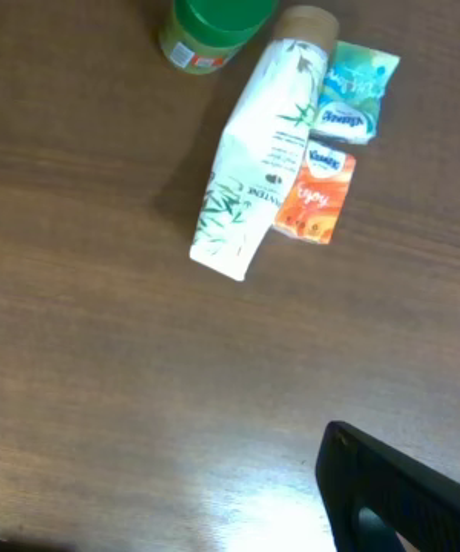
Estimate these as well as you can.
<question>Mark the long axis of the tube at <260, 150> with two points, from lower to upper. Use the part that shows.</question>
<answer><214, 271> and <315, 7></answer>
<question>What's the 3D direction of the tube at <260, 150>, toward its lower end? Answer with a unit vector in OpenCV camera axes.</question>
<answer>x=-0.35, y=0.94, z=0.00</answer>
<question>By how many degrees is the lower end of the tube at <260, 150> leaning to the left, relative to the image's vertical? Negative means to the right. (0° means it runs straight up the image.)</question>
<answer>21</answer>
